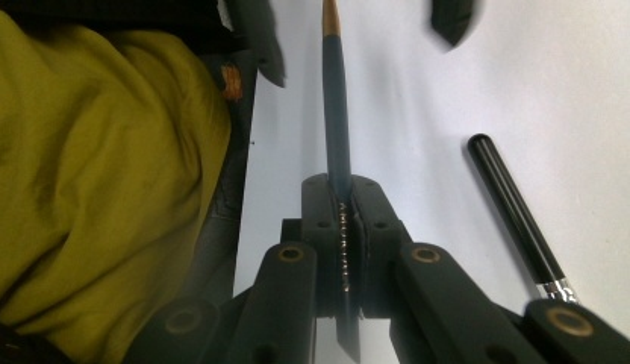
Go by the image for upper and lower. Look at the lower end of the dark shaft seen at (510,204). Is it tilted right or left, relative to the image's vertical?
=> Right
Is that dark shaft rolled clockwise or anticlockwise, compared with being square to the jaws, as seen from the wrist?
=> Anticlockwise
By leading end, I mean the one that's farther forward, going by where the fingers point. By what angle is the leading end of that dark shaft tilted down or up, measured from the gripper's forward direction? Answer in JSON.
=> {"direction": "up", "degrees": 54}
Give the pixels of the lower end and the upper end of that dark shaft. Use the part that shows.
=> (550,281) and (475,135)
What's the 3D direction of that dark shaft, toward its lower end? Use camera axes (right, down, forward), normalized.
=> (0.31, 0.91, -0.29)
